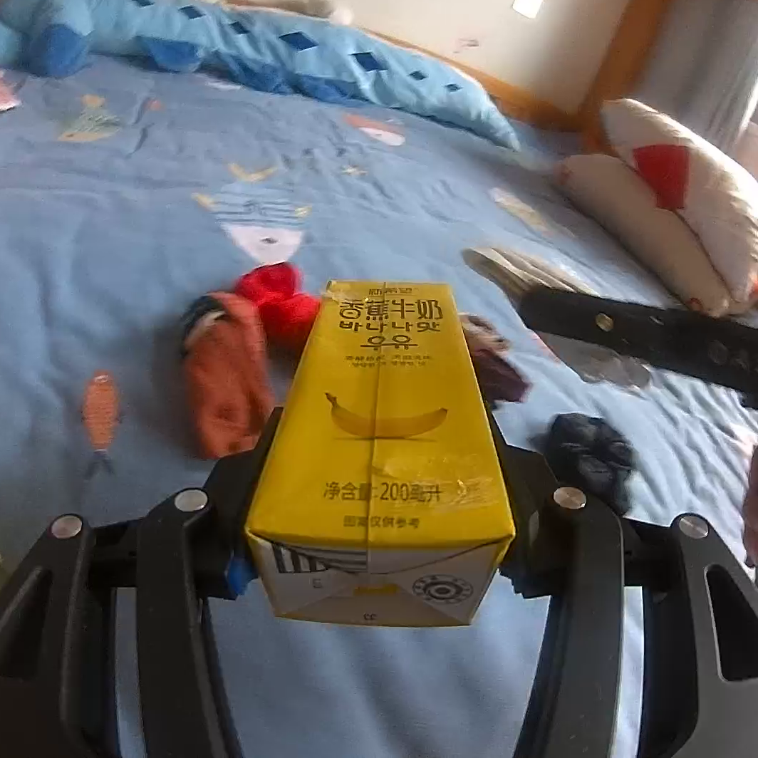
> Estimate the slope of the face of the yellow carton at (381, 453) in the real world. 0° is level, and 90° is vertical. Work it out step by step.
Normal (right, down, forward): [-0.01, -0.82, -0.58]
Up: [0.33, -0.67, -0.66]
Result: 22°
